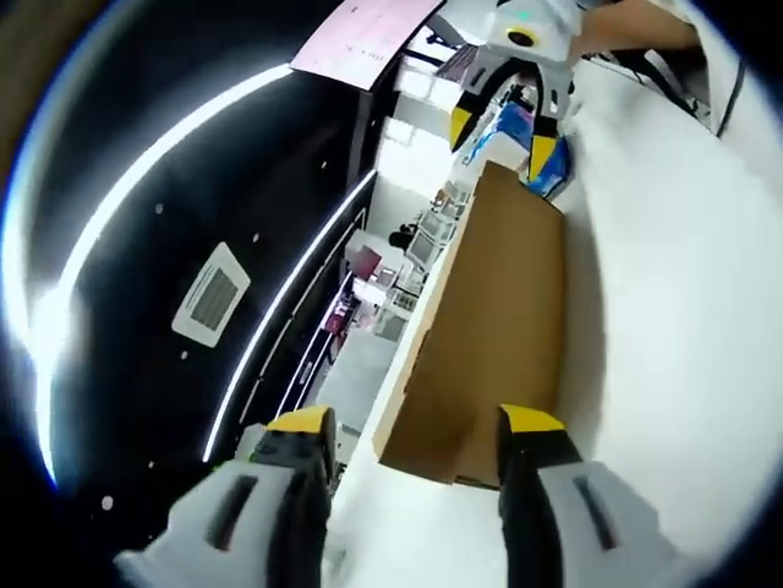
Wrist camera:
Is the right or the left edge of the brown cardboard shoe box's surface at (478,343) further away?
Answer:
right
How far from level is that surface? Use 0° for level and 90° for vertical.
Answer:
86 degrees
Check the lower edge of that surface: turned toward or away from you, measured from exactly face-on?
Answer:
toward
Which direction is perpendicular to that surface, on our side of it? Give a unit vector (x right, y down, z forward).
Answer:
x=0.28, y=-0.37, z=-0.88
